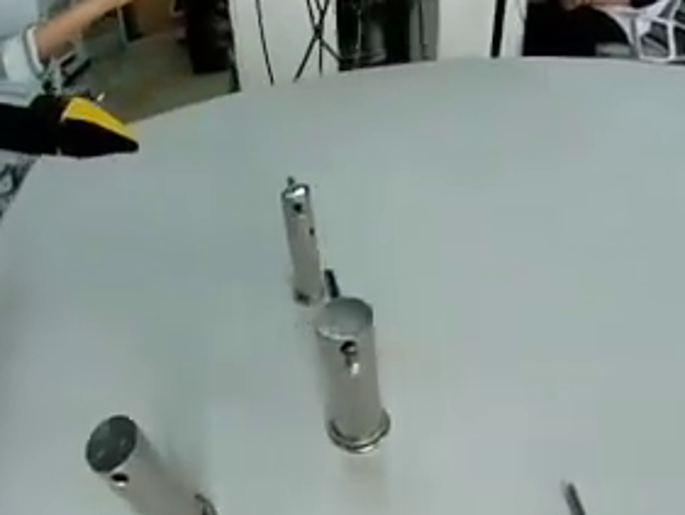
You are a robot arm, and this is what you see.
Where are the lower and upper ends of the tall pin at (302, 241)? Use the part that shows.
(313, 304) and (293, 179)

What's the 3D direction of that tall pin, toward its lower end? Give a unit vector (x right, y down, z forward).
[0.08, 0.78, 0.61]

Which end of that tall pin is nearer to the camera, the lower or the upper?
upper

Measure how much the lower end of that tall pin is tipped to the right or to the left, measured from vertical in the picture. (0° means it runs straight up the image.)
9° right

